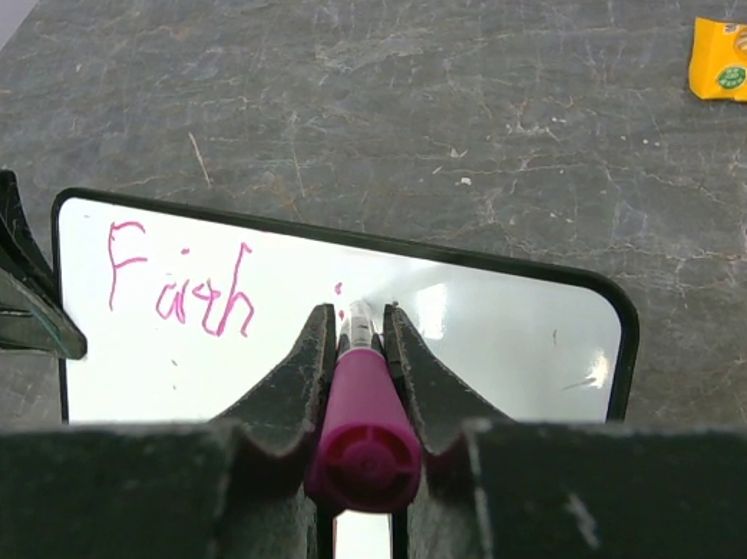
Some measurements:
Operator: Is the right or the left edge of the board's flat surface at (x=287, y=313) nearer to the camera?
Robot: Right.
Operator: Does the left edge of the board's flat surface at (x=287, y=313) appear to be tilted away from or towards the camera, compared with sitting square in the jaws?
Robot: Away.
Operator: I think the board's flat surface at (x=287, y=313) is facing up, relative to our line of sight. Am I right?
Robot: No.
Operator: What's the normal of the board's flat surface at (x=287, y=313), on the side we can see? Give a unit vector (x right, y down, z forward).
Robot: x=-0.44, y=0.19, z=-0.88
